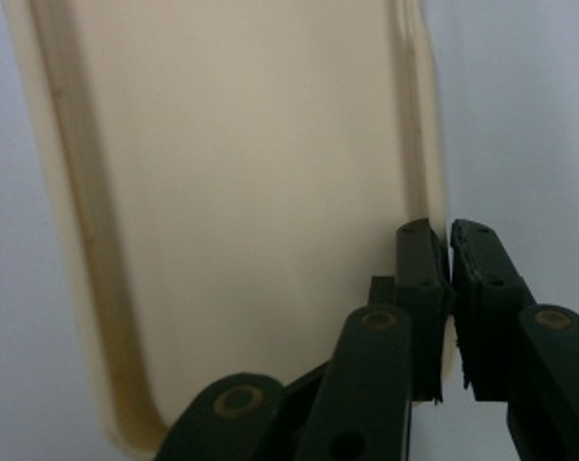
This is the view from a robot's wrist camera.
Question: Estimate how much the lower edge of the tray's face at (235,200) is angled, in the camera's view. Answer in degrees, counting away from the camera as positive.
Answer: 4

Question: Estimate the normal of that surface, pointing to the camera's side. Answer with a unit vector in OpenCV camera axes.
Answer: x=-0.02, y=0.14, z=-0.99

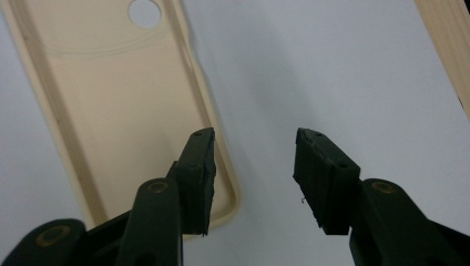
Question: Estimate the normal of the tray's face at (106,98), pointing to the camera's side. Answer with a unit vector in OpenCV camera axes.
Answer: x=0.28, y=-0.02, z=-0.96

